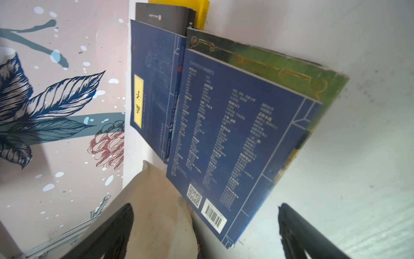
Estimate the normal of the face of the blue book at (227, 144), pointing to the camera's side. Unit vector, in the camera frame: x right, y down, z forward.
(-0.65, 0.22, -0.73)
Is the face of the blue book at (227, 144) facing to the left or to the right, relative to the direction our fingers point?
Left
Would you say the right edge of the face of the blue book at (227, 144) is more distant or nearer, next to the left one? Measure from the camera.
Nearer
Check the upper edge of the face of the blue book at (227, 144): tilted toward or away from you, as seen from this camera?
Toward
